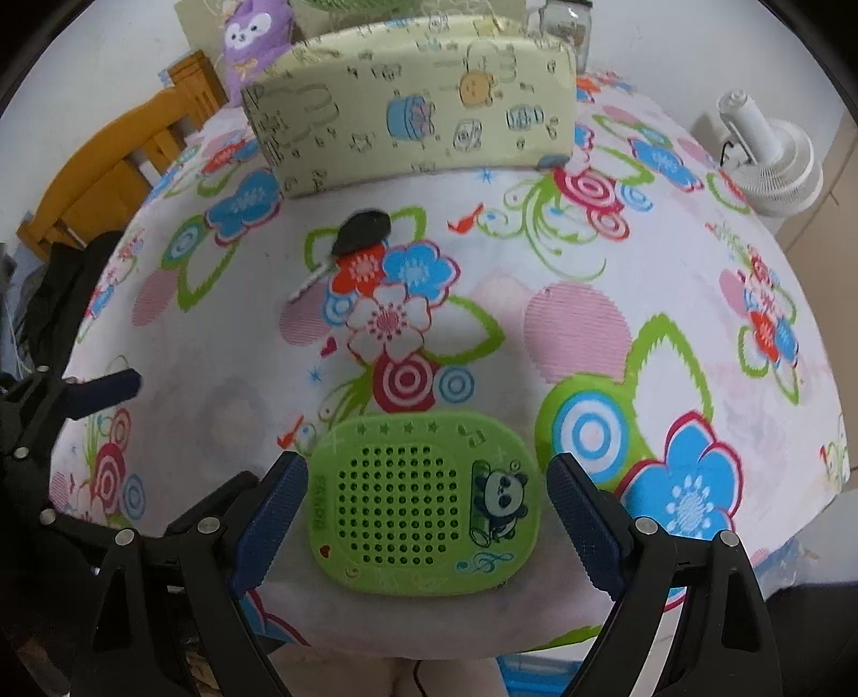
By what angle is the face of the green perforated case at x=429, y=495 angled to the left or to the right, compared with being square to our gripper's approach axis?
To the left by 7°

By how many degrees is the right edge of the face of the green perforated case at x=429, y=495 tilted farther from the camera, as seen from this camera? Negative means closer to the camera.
-5

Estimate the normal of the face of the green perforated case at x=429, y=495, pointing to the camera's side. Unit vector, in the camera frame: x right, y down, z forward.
x=-0.09, y=-0.43, z=-0.90

